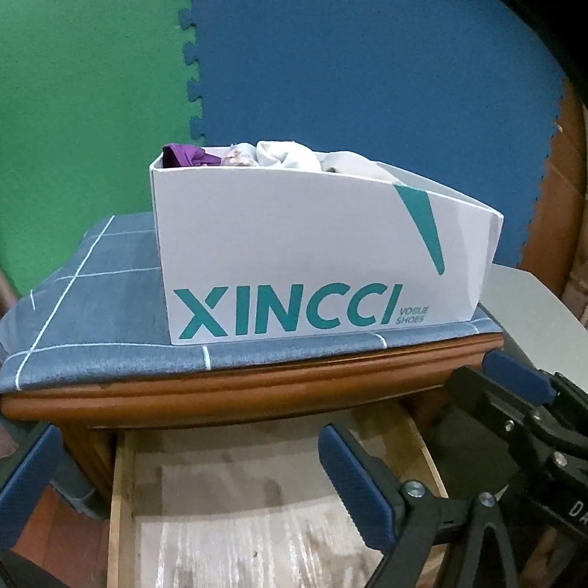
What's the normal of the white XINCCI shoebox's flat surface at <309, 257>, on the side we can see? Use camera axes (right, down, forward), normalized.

[0.29, 0.53, -0.80]

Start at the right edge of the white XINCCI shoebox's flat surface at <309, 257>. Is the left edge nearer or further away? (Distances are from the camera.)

nearer

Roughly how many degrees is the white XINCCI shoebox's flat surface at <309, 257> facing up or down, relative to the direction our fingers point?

down by 25°

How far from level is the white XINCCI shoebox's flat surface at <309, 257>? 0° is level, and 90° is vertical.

89°

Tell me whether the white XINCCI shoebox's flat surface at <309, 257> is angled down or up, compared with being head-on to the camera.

down

